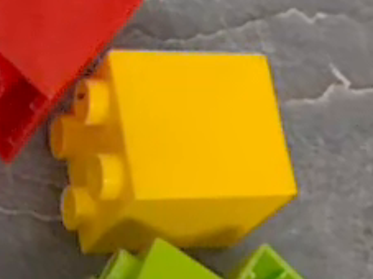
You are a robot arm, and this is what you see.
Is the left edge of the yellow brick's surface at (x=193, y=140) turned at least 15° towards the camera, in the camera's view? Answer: yes
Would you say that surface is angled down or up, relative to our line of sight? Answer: up
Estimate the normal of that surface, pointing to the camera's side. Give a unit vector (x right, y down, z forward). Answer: x=0.43, y=-0.40, z=-0.81
